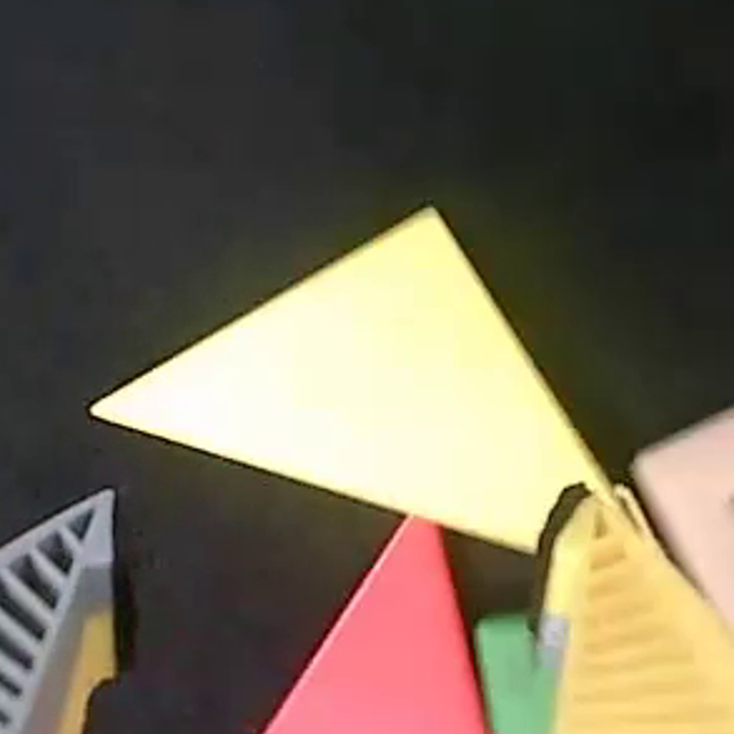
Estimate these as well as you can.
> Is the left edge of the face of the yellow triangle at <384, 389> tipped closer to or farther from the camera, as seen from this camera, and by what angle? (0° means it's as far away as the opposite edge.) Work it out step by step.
Normal (right, down, forward): [-0.11, -0.01, -0.99]
Result: 6° farther from the camera.
